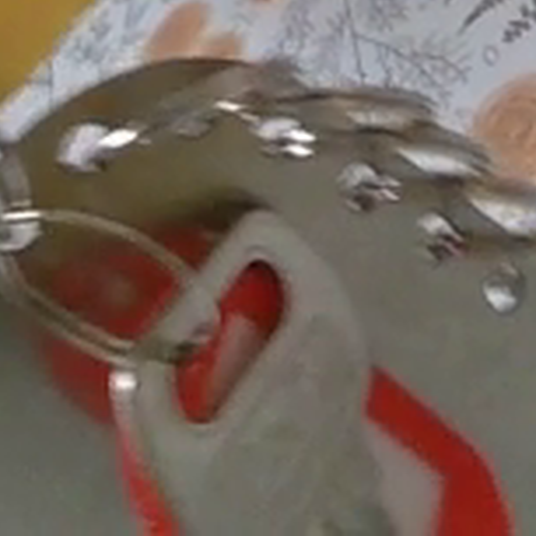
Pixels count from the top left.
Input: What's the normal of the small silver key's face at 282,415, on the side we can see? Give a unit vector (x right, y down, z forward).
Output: [0.54, 0.07, -0.84]
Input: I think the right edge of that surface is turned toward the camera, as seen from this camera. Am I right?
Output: no
